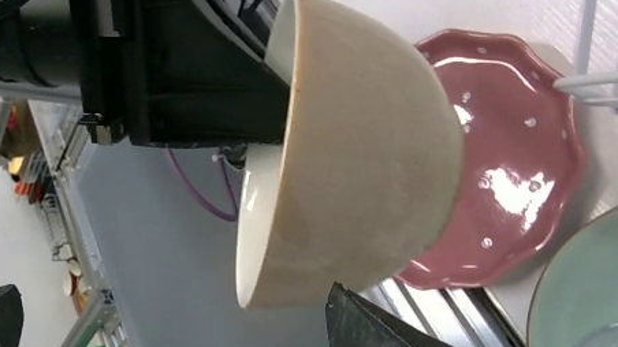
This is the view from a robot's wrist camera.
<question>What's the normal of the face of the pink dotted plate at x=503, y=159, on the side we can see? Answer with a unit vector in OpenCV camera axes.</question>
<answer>x=-0.67, y=-0.07, z=-0.74</answer>
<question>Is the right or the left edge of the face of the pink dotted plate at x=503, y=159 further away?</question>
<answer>The left edge.</answer>
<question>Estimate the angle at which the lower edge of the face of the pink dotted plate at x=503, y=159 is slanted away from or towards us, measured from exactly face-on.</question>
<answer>Towards us by 6 degrees.</answer>
